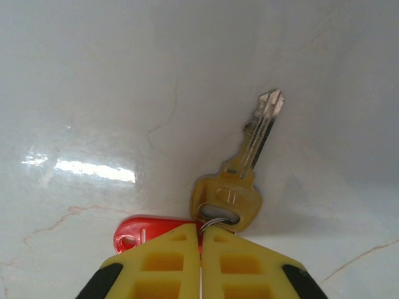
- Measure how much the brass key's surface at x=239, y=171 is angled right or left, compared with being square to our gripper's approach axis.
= 1 degree left
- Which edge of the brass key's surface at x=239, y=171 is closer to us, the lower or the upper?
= the upper edge
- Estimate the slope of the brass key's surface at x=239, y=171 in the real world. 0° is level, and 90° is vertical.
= 3 degrees
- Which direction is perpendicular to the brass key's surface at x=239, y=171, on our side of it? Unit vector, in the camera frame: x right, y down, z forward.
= x=-0.03, y=0.35, z=-0.93
